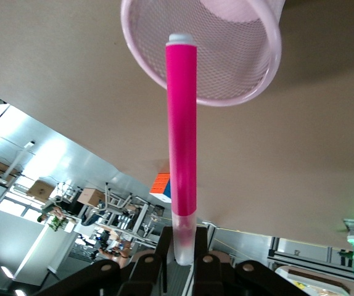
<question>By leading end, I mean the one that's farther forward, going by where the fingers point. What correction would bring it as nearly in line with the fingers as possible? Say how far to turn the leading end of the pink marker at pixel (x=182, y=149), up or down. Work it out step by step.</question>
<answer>Ends: lower (x=185, y=264); upper (x=180, y=33)
Axis, upper to lower (right, down, forward): [0.03, 0.90, 0.43]
Fingers: [0.09, -0.08, 0.99]
Result: turn it 69° up</answer>
